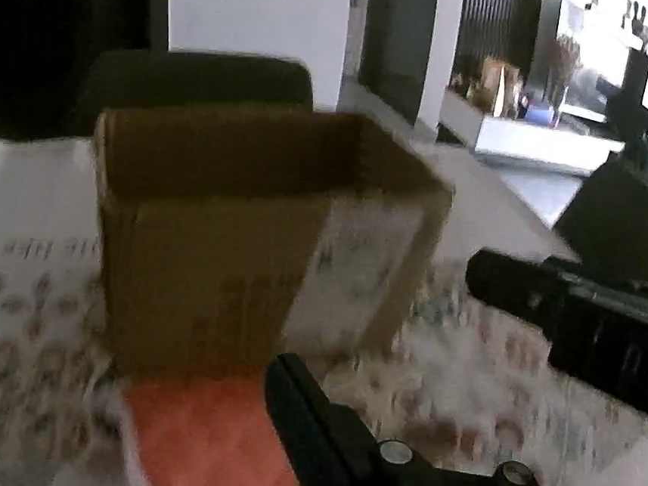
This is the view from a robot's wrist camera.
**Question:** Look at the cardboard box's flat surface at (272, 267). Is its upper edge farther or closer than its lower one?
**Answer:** Closer

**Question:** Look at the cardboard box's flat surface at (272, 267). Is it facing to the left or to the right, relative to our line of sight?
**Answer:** To the right

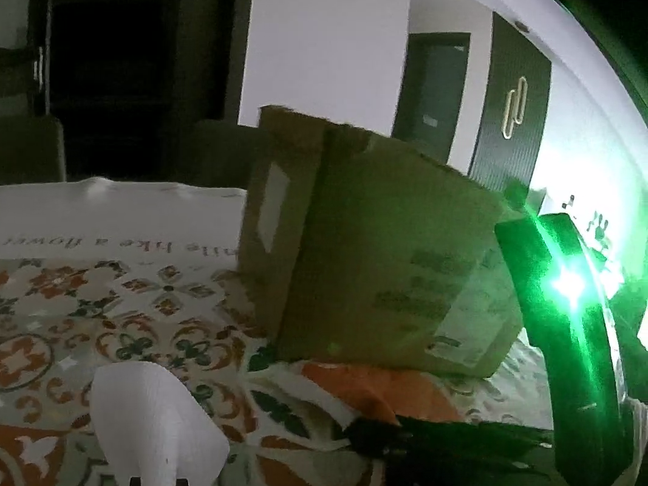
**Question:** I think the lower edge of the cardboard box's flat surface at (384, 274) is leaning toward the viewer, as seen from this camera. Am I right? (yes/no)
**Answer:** No

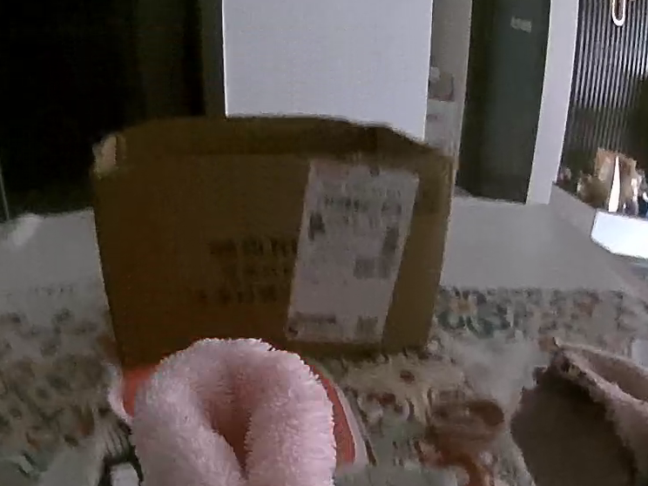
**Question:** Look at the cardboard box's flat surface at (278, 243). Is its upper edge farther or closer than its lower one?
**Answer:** Closer

